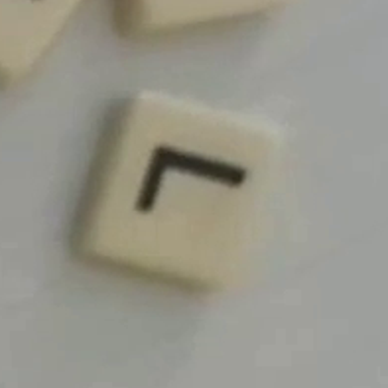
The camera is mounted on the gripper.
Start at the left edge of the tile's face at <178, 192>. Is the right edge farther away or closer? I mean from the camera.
farther away

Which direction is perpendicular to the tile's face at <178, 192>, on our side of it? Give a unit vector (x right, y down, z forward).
x=0.49, y=-0.05, z=-0.87

